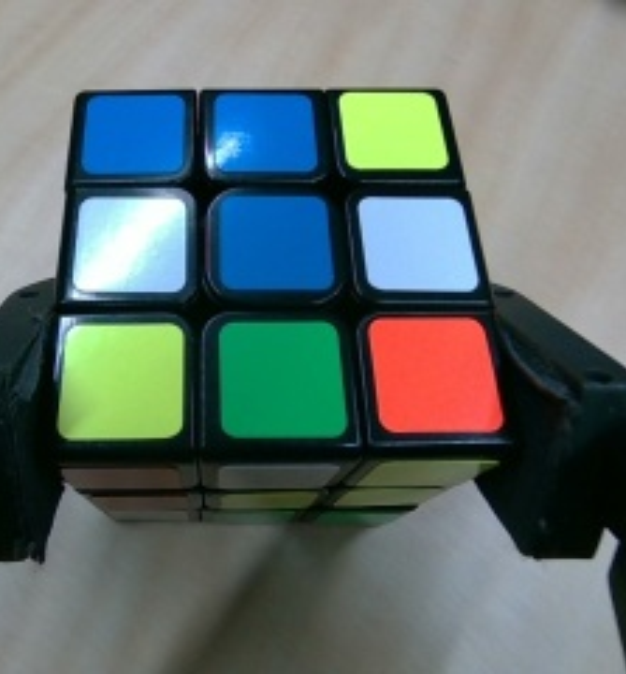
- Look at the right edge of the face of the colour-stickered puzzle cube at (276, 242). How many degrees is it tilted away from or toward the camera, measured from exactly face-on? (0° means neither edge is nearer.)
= 6 degrees away
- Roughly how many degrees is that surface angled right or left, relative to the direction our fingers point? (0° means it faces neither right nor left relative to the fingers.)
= 0 degrees
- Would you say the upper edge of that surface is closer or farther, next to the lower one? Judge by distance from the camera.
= Farther
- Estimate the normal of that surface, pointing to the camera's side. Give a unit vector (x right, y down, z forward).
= [0.14, -0.40, -0.91]
